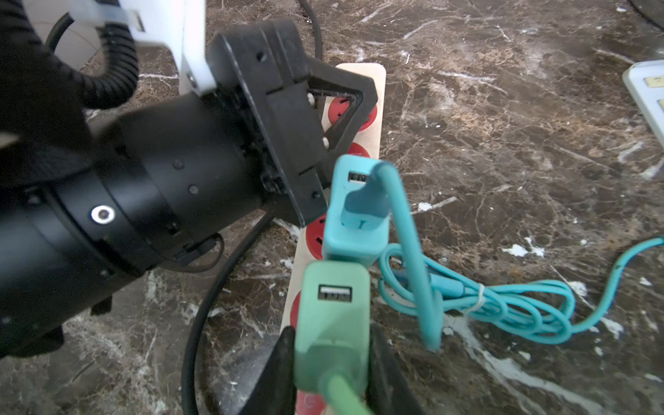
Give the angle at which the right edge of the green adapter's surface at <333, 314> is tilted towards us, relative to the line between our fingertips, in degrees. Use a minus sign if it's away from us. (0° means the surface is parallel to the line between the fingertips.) -1
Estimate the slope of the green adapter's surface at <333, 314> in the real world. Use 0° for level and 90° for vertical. 8°
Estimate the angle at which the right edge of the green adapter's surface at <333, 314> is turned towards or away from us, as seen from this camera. 1° away
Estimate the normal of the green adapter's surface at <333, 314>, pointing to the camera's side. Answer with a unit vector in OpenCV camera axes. (0.02, -0.37, -0.93)
